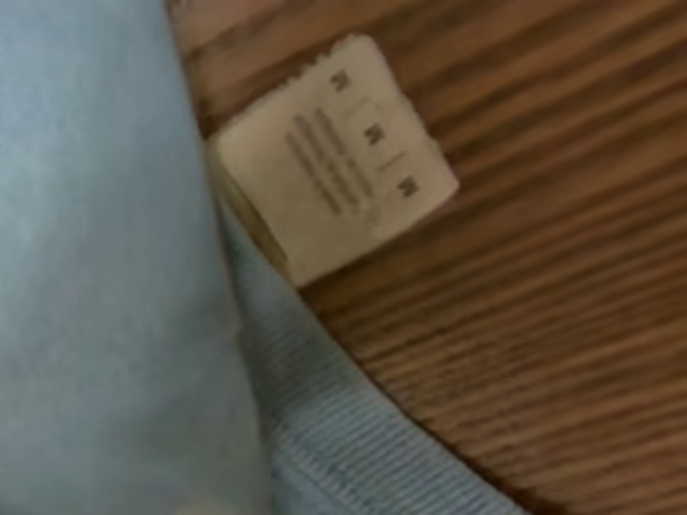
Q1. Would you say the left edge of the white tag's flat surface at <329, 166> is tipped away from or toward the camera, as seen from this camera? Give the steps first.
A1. Normal (right, down, forward): (0.21, 0.20, -0.96)
Result: toward the camera

